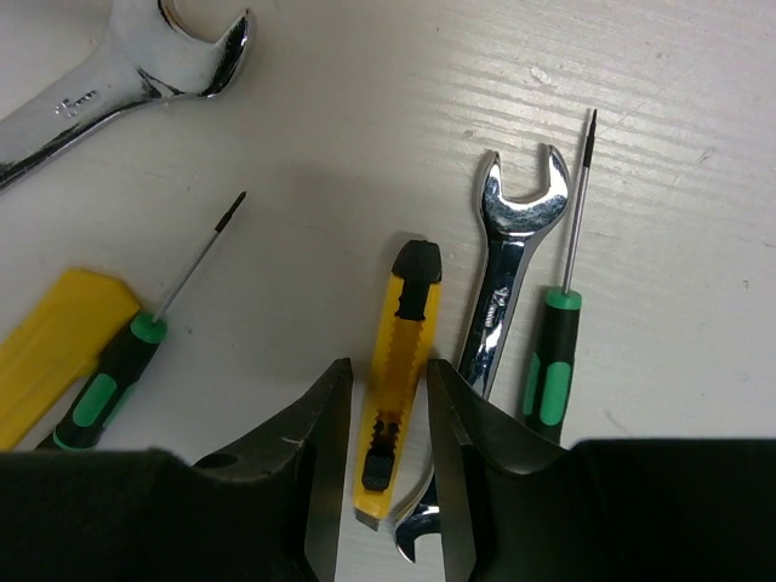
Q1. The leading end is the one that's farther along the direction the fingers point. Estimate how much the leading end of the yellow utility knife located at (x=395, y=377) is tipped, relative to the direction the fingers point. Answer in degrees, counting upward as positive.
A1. 62

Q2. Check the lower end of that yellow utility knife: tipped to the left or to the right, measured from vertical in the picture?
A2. To the left.

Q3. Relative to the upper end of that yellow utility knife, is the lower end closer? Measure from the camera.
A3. No.

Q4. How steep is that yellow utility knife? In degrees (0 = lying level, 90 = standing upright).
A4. 0°.

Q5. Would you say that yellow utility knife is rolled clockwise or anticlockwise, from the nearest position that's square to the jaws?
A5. Clockwise.

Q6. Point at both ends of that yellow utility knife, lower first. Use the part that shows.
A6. (x=362, y=526) and (x=425, y=240)

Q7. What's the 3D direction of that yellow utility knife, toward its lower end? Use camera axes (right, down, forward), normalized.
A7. (-0.18, 0.92, 0.34)

